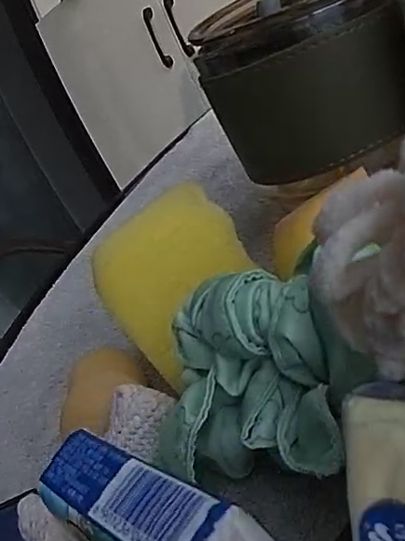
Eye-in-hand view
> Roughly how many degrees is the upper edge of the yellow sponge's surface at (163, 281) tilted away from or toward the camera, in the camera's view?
Toward by 14°.
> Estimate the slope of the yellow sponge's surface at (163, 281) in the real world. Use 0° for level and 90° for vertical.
83°.
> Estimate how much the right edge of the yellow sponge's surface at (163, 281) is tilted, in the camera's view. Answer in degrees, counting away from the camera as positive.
8
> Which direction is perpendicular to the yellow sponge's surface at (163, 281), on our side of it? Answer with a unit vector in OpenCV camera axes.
(0.19, 0.22, -0.96)
